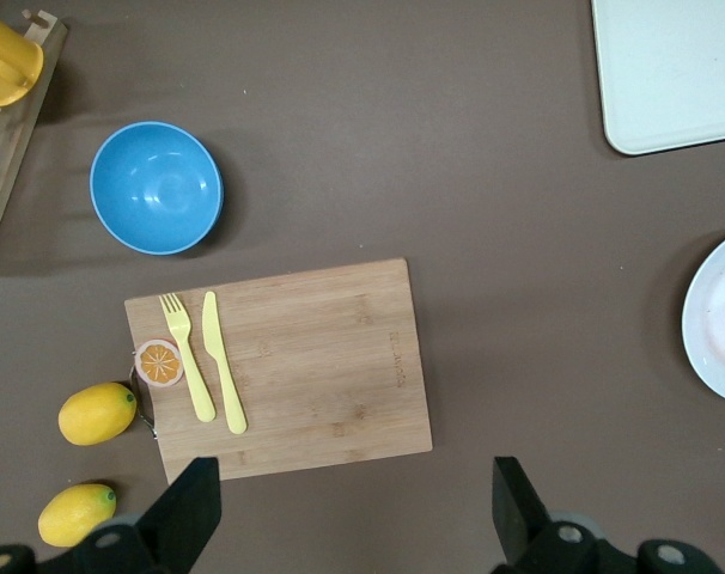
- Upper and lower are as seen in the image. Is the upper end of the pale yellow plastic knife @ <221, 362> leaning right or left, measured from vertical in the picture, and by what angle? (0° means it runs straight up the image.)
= Left by 15°
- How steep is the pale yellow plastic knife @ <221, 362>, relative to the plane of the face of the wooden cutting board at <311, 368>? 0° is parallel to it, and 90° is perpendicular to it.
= 1°
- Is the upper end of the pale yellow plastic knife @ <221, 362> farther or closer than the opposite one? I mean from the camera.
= Closer
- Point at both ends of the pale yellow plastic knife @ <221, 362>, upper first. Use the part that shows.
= <203, 292> and <239, 433>
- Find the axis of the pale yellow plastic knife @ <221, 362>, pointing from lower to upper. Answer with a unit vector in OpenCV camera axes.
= [-0.20, -0.97, -0.12]
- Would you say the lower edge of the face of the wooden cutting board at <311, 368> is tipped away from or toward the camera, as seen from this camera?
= Away
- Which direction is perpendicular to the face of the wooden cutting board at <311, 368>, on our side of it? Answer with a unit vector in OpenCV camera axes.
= [-0.03, 0.14, -0.99]
